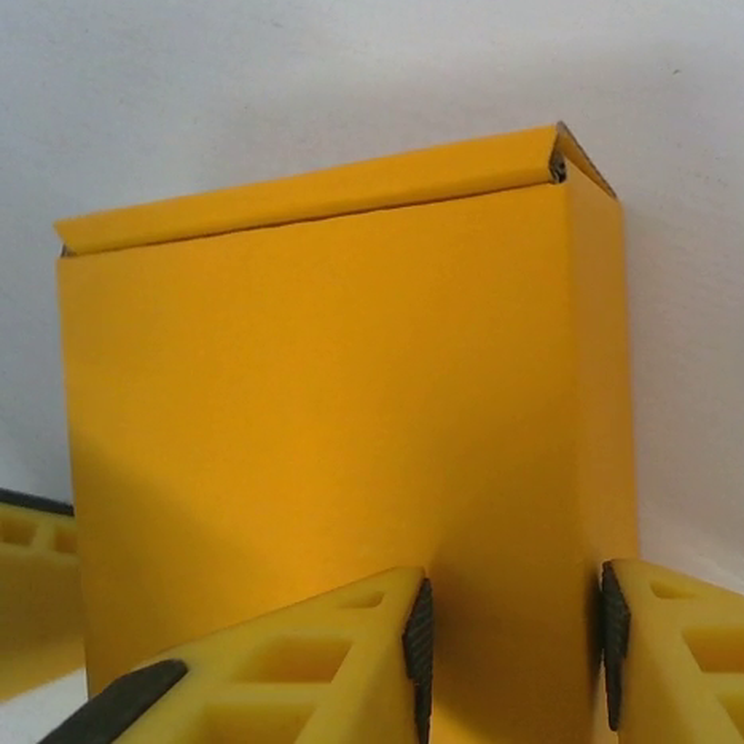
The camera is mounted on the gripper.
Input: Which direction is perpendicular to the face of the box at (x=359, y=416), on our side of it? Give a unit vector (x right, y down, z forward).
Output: x=-0.59, y=0.04, z=-0.81
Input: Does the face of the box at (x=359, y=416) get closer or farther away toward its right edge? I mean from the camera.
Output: Closer.
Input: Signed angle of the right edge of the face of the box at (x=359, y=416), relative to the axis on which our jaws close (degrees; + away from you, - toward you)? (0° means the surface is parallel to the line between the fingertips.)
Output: -23
